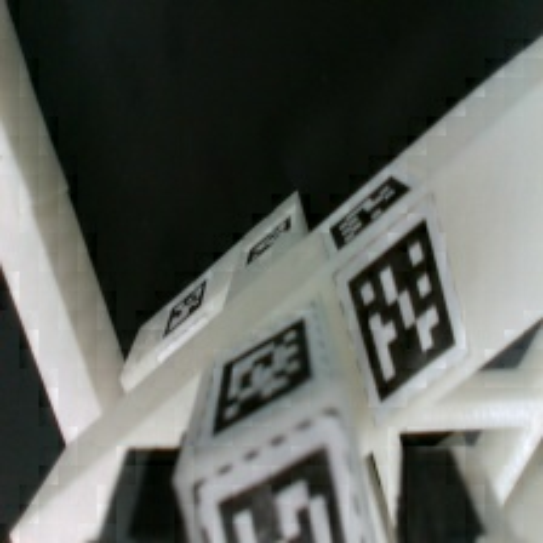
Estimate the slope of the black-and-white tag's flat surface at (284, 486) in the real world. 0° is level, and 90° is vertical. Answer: 1 degree
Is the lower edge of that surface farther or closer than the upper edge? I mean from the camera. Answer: farther
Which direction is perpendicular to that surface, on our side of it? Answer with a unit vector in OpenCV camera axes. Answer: x=-0.02, y=0.22, z=-0.98
